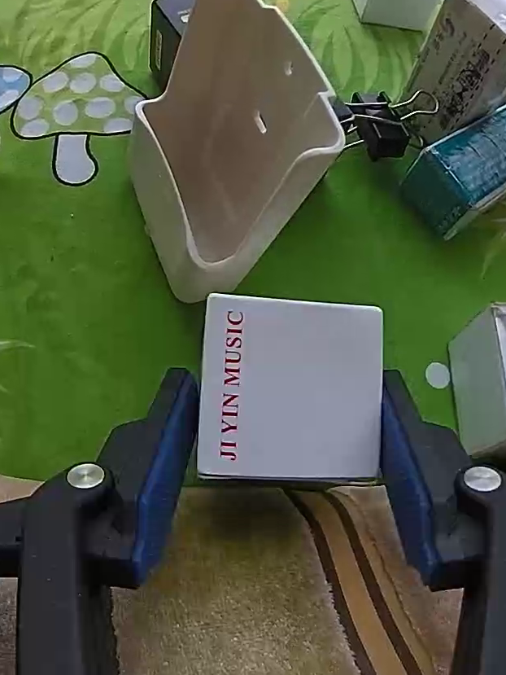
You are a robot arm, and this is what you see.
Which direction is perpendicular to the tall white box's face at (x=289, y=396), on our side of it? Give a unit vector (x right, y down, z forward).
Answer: x=0.12, y=-0.23, z=-0.97
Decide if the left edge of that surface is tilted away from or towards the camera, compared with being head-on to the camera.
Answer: Towards the camera.
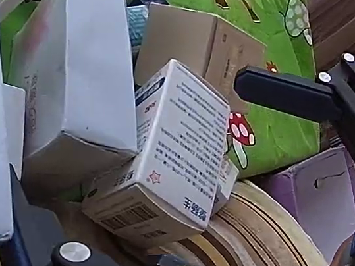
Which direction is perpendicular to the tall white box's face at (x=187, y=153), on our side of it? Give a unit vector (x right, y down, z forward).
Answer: x=0.63, y=-0.39, z=-0.67
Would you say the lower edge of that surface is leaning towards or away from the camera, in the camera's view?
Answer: Towards the camera.
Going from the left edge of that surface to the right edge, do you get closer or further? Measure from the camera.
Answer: Further.
